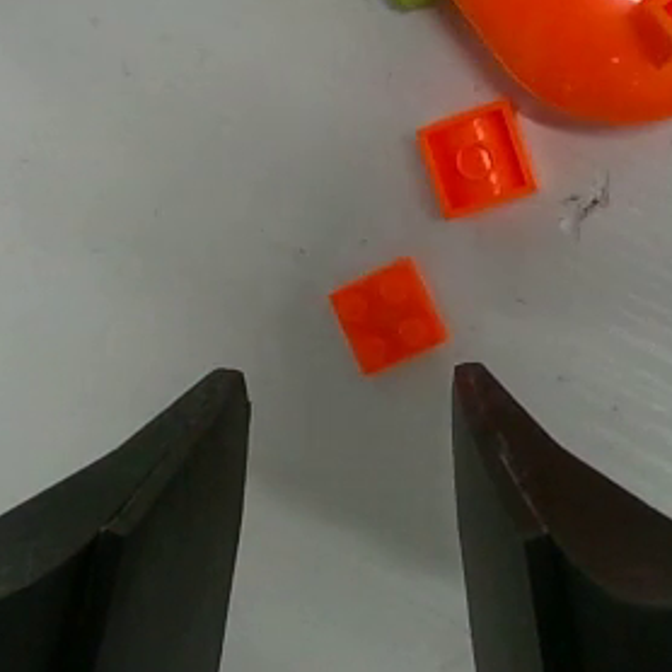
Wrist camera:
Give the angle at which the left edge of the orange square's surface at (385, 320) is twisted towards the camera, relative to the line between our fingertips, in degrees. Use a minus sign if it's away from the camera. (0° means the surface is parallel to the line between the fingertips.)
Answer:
-13
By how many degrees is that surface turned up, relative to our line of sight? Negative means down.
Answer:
-7
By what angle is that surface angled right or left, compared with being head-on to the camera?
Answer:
13 deg left
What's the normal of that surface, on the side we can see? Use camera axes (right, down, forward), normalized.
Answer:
(-0.27, 0.13, -0.95)
